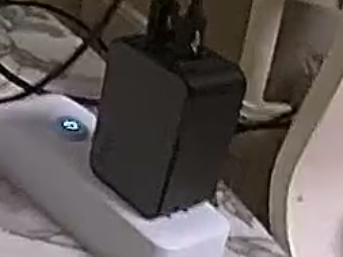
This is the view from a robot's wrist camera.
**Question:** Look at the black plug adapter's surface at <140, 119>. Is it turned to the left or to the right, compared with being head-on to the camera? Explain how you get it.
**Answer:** Normal (right, down, forward): x=-0.62, y=0.20, z=-0.76
Result: To the left

